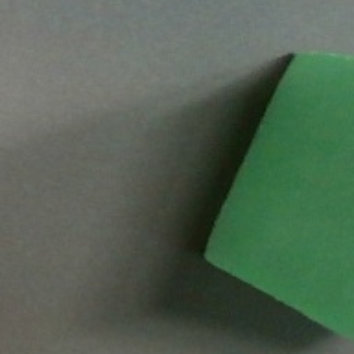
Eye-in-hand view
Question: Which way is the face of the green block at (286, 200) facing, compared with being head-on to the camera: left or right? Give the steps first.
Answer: Normal (right, down, forward): [-0.68, -0.25, -0.69]
Result: Left.

